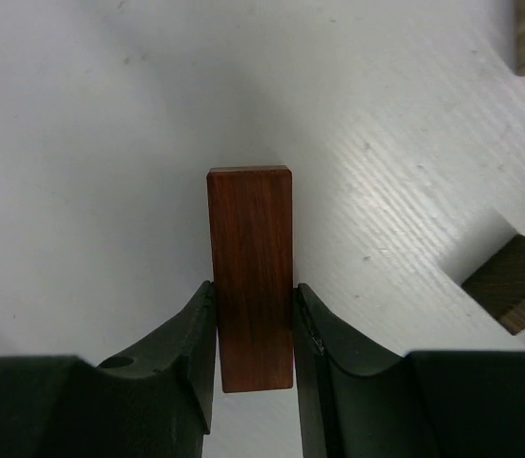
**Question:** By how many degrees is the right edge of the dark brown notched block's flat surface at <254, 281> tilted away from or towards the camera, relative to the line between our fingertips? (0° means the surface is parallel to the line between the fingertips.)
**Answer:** away by 2 deg

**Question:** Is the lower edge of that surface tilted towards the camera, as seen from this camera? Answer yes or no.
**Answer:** no

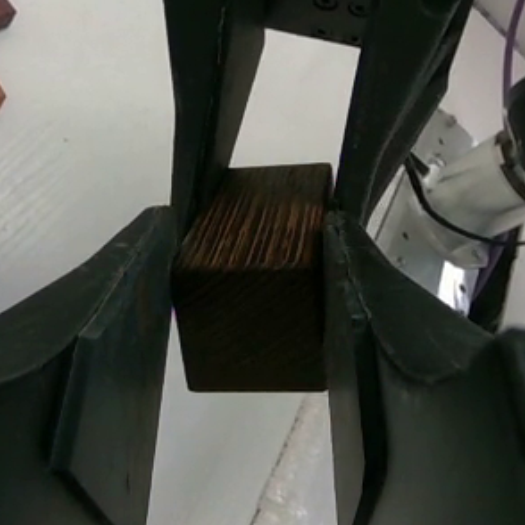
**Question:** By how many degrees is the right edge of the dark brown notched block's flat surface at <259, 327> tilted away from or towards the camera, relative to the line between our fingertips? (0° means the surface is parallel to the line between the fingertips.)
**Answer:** towards by 7 deg

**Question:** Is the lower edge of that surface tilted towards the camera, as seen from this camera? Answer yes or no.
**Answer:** no

